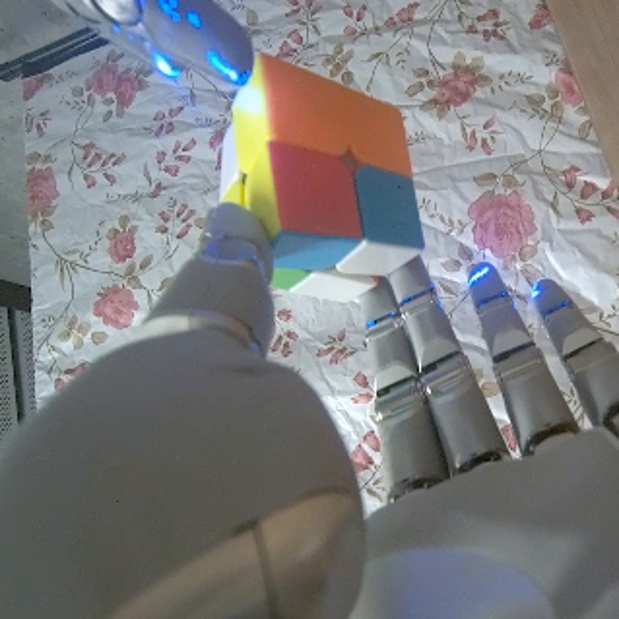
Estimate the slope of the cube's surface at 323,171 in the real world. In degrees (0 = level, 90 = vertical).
44°
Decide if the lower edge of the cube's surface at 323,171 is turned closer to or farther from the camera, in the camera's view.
closer to the camera
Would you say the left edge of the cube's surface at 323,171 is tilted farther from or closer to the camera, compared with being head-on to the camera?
closer to the camera
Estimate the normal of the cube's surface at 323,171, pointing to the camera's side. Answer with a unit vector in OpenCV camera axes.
[0.32, -0.32, -0.89]
